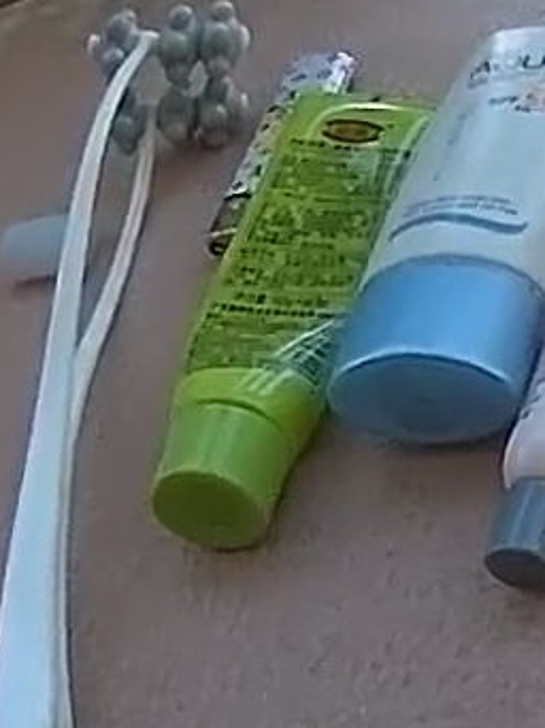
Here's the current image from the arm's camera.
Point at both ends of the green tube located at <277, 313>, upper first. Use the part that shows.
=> <363, 81> and <206, 551>
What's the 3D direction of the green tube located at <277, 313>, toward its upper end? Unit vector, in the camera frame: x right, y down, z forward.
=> x=0.20, y=-0.67, z=0.71
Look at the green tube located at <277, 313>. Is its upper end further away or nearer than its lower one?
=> Further away.
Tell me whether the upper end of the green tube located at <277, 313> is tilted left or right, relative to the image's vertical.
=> Right.
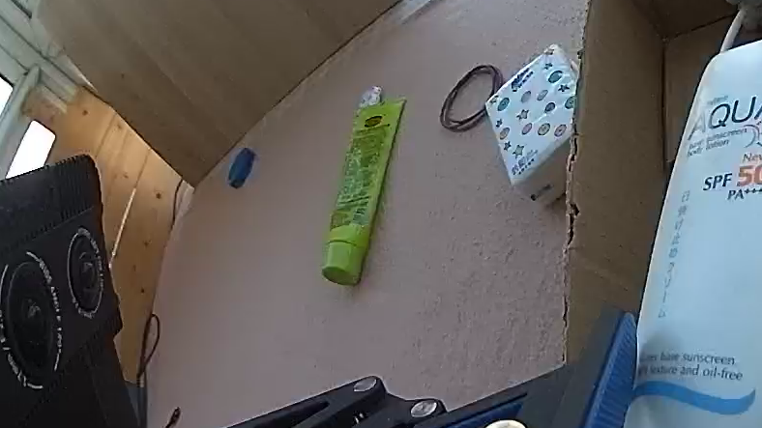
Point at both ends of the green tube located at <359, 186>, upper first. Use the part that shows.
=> <385, 91> and <340, 283>
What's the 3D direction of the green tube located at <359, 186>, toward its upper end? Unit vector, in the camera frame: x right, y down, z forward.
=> x=0.17, y=-0.81, z=0.56
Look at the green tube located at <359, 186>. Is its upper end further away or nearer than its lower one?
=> Further away.
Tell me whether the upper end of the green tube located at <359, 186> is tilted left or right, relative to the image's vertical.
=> Right.
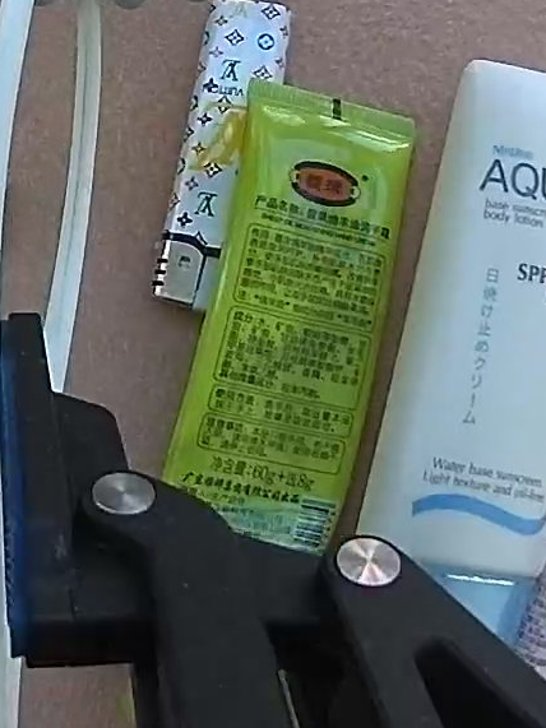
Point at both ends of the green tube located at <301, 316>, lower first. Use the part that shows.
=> <238, 536> and <344, 92>
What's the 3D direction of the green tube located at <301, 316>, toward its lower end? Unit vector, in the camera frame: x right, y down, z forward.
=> x=-0.24, y=0.97, z=-0.10
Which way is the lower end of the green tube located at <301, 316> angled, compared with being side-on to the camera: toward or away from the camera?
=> Toward.
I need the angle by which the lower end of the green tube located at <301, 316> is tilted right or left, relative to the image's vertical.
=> Left by 13°.
